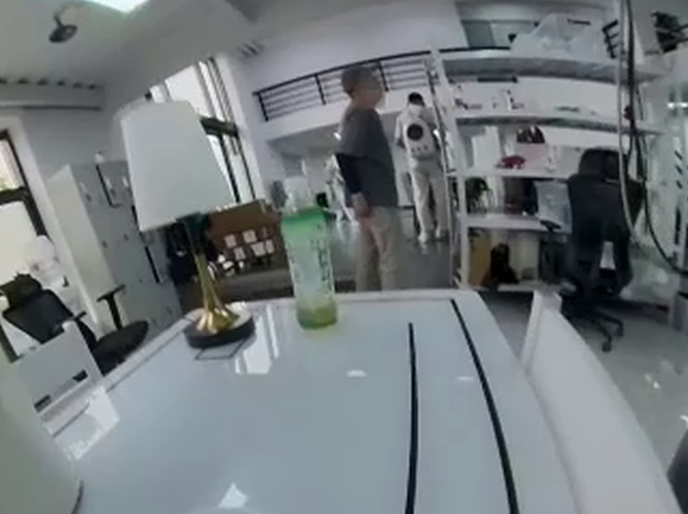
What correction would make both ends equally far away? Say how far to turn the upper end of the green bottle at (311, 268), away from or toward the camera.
turn it 12° away from the camera
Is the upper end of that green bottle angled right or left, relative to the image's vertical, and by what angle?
9° left
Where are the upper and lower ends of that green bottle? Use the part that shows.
(300, 207) and (318, 327)
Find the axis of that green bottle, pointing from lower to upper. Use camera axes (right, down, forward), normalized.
(-0.12, -0.98, -0.18)
